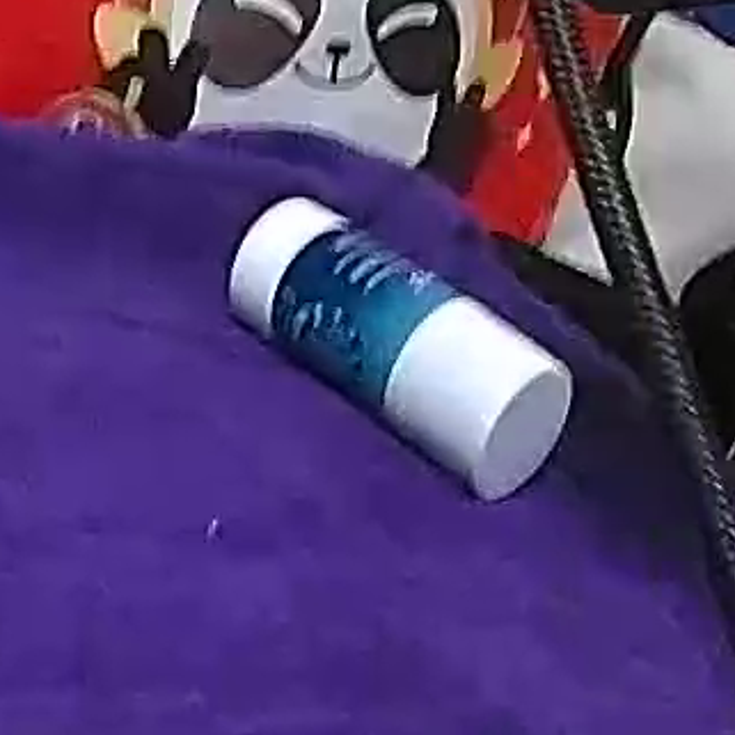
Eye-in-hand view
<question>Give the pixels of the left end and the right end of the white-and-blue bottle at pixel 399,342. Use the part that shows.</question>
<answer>239,240 and 552,454</answer>
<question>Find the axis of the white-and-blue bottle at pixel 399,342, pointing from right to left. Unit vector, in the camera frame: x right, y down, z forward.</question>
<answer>x=-0.75, y=-0.50, z=0.44</answer>
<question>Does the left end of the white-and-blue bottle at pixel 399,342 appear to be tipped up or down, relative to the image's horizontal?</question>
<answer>Up.</answer>
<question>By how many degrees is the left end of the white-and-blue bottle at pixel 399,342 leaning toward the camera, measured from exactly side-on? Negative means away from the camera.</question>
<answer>-26</answer>
